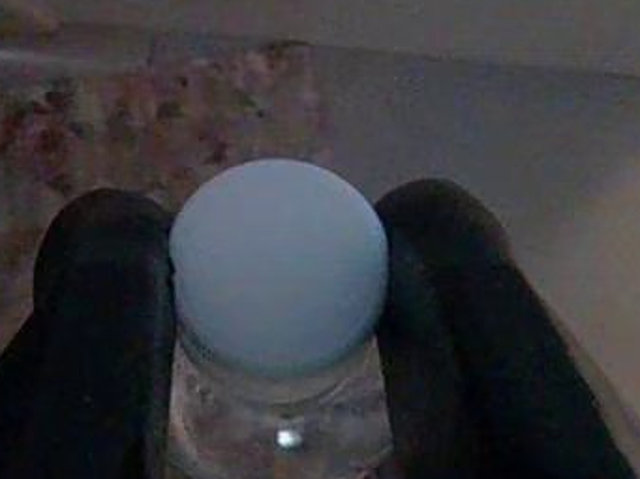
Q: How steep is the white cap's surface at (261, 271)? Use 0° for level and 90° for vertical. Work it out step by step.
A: Normal (right, down, forward): x=0.14, y=0.61, z=-0.78
Up: x=-0.04, y=-0.02, z=-1.00
Result: 41°
